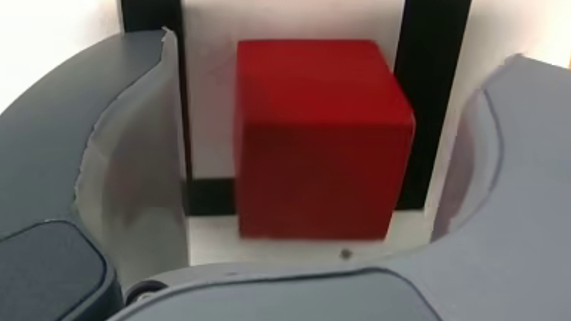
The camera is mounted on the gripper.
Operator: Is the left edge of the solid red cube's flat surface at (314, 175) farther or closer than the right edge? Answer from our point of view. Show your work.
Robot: Normal (right, down, forward): [0.10, 0.62, -0.78]
Result: closer
